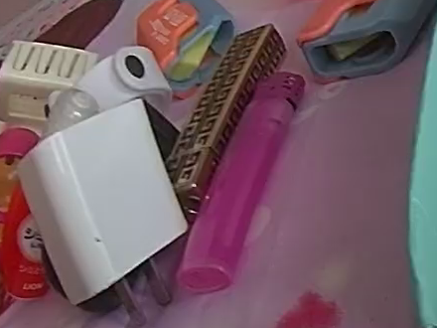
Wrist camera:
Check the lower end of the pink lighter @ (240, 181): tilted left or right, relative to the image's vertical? Left.
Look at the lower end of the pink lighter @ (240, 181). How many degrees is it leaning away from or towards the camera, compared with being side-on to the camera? Towards by 38 degrees.
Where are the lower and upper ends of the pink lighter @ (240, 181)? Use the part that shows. (199, 296) and (290, 70)
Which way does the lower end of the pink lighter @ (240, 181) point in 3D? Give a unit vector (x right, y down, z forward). [-0.34, 0.73, -0.60]
